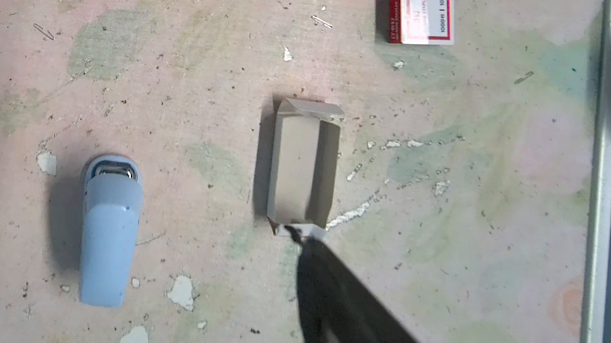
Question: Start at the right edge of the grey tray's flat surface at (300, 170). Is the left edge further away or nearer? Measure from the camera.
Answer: Nearer

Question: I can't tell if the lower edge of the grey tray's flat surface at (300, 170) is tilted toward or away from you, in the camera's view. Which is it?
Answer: Away

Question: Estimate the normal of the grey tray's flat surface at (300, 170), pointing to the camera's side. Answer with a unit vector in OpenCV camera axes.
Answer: [0.41, 0.32, -0.86]

